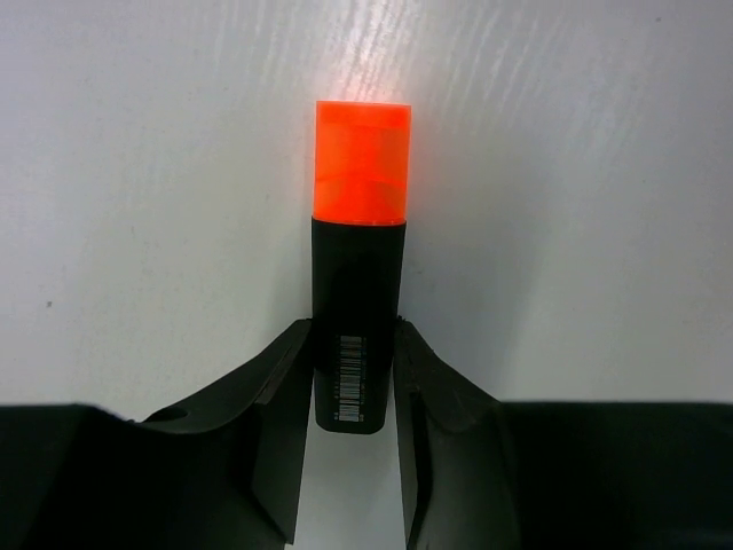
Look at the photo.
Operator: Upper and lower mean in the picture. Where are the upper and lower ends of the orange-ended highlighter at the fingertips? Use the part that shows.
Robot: 362,103 and 350,433
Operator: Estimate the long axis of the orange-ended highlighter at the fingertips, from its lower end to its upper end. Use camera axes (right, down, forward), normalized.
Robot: [0.04, -0.93, -0.36]
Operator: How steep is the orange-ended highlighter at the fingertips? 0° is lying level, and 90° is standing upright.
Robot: 4°.
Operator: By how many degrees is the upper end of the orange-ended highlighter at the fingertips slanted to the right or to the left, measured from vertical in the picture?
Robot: To the right by 2°.
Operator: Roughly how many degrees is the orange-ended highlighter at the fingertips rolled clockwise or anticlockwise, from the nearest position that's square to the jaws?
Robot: Clockwise by 3°.
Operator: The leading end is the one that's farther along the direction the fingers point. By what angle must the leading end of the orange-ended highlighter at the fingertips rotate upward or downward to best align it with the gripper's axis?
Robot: Turn it downward by 62°.
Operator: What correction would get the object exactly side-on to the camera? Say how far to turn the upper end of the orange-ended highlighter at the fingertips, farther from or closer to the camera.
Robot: Turn it farther from the camera by 24°.
